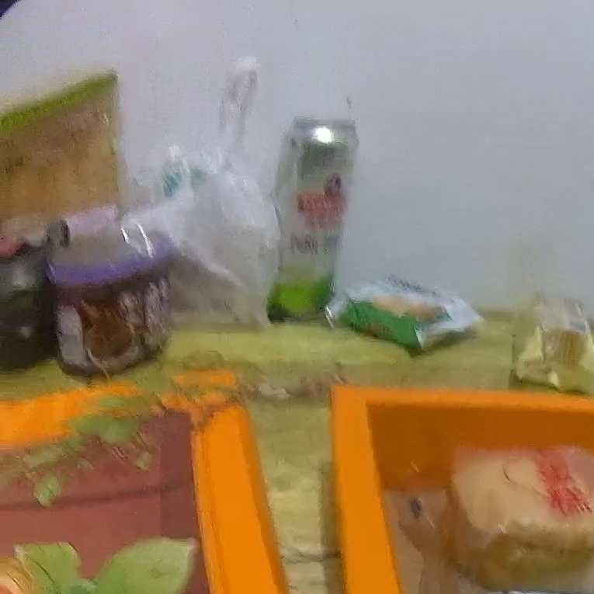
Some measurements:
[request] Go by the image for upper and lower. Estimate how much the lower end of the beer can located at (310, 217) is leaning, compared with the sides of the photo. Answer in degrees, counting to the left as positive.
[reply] 4
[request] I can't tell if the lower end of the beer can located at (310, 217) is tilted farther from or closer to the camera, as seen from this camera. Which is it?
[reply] farther
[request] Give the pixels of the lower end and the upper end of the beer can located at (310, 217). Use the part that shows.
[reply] (307, 317) and (320, 118)
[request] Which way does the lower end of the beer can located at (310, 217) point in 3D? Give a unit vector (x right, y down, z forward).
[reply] [0.04, 0.96, 0.29]
